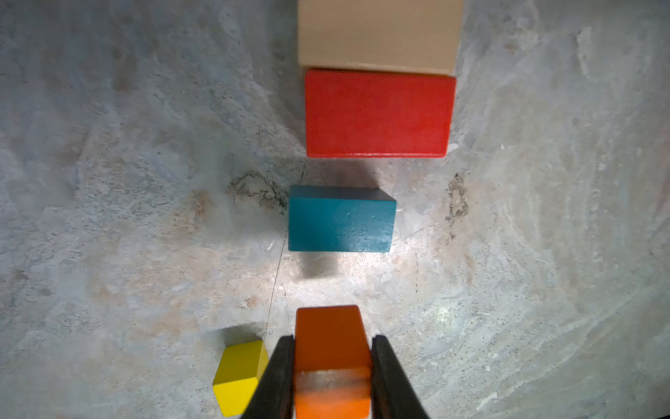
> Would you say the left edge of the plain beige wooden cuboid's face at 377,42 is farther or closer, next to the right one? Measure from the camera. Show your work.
Normal (right, down, forward): [0.10, 0.31, -0.94]
Result: Closer.
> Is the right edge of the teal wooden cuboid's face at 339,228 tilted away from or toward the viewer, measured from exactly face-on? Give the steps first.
Normal (right, down, forward): [0.14, 0.28, -0.95]
Result: Away.
